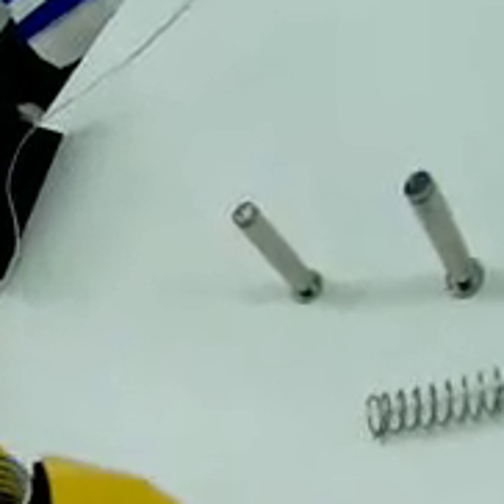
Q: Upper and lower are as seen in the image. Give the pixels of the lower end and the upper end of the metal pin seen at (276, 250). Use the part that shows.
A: (316, 295) and (235, 207)
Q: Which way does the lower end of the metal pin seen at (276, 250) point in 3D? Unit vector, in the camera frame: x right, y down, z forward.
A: [0.56, 0.55, 0.61]
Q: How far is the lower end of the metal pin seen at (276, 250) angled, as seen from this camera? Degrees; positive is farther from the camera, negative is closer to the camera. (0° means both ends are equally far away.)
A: 40
